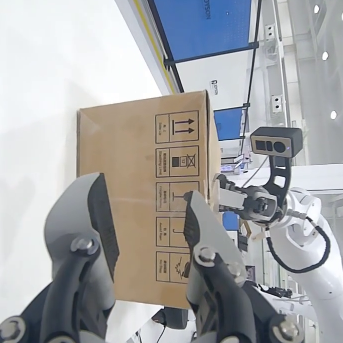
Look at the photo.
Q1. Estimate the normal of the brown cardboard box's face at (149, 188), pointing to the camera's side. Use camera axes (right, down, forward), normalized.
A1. (-0.25, -0.11, -0.96)

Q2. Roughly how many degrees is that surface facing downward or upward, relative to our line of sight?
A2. 3° up

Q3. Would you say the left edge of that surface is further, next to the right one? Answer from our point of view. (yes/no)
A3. yes

